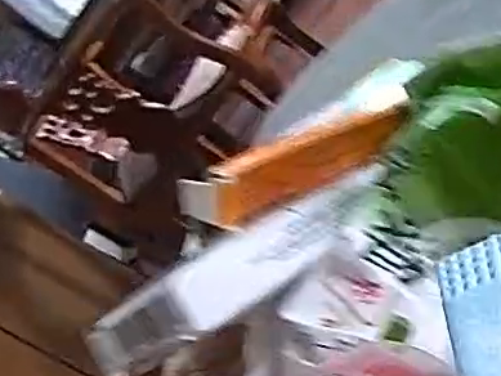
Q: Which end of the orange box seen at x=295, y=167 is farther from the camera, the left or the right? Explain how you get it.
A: Ends: right x=407, y=117; left x=185, y=221
Axis, left to right (right, down, forward): (0.85, -0.39, 0.34)
Result: the right end
